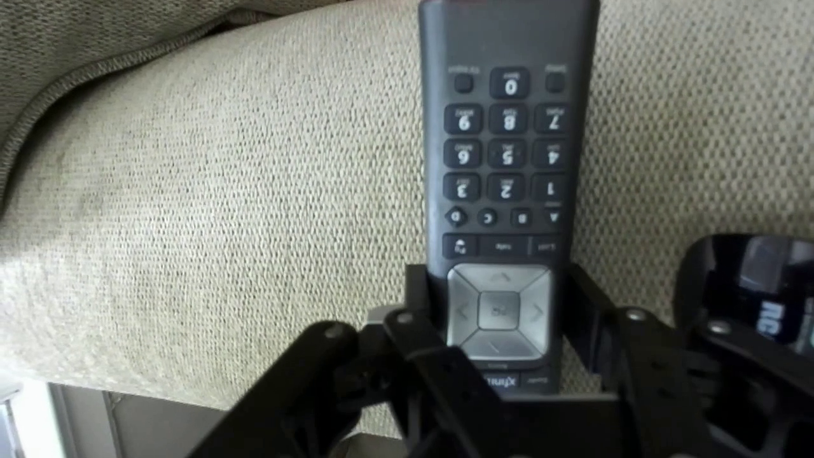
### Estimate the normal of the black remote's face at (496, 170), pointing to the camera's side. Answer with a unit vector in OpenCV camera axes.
[-0.10, 0.30, -0.95]

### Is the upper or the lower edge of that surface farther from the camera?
The lower edge

